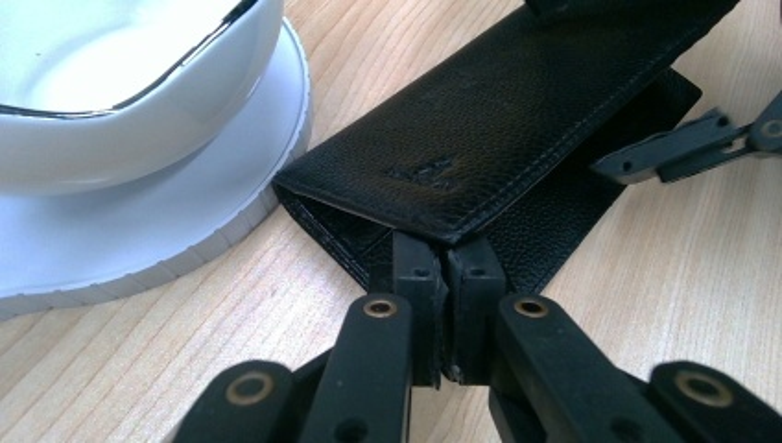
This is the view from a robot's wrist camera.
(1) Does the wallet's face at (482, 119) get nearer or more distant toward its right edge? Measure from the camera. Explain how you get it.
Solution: Normal (right, down, forward): (-0.27, -0.69, -0.68)
Result: Nearer
